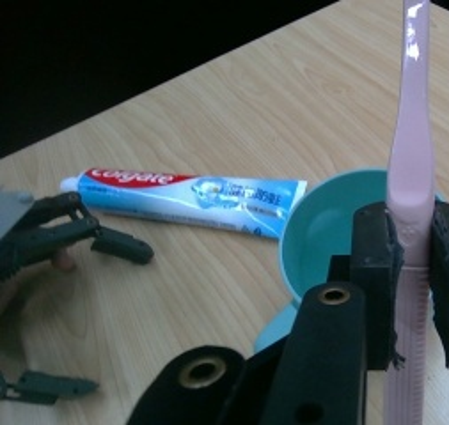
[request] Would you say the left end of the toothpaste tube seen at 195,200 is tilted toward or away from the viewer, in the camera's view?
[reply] Away.
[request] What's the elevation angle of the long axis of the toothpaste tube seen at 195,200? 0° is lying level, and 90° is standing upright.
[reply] 5 degrees.
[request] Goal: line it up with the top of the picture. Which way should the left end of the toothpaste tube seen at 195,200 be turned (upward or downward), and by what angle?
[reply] Turn it 7 degrees down.
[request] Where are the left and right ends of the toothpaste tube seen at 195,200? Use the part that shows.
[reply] 61,185 and 302,213
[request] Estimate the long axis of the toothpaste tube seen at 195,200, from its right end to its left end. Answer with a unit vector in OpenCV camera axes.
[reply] x=-0.90, y=-0.11, z=0.42
